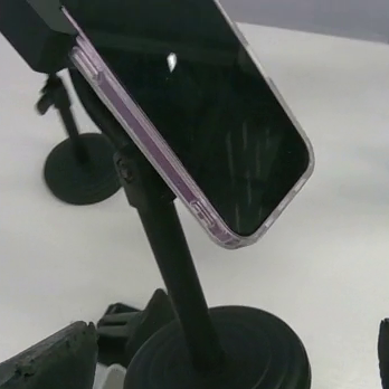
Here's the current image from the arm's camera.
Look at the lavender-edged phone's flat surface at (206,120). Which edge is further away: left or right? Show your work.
Normal (right, down, forward): [0.54, -0.21, -0.82]
Result: the right edge
